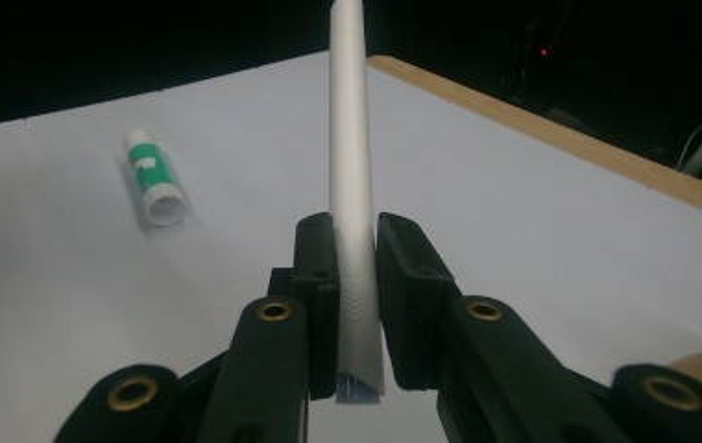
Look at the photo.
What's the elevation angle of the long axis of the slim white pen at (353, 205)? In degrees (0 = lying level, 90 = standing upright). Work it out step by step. Ends: upper (343, 0); lower (363, 403)
Axis, lower to upper (right, down, forward): [-0.04, -0.93, 0.36]
Up: [0.11, -0.76, -0.64]
Result: 29°
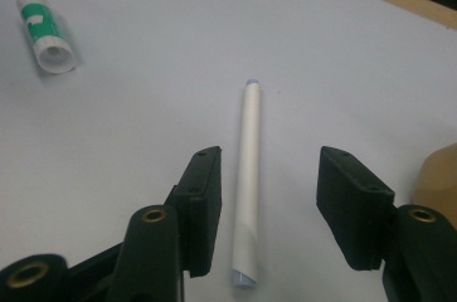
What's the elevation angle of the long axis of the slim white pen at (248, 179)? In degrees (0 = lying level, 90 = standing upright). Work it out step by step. Ends: upper (253, 79); lower (242, 286)
Axis, lower to upper (right, down, forward): [0.09, -0.81, 0.58]
Up: [0.01, -0.59, -0.80]
Result: 1°
